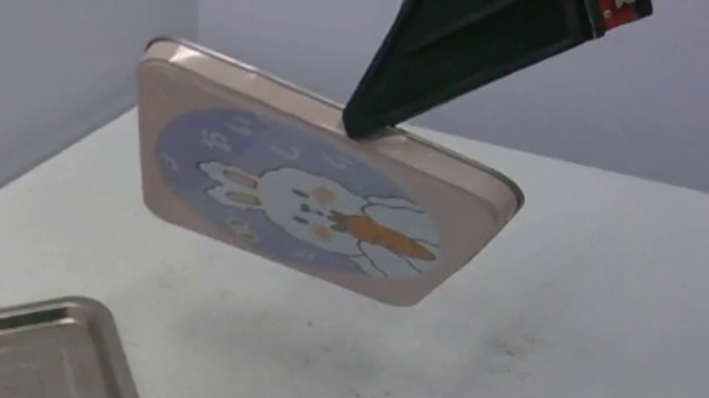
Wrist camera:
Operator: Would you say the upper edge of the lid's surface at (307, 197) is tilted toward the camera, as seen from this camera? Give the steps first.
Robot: Normal (right, down, forward): [-0.30, 0.73, -0.62]
Result: Yes
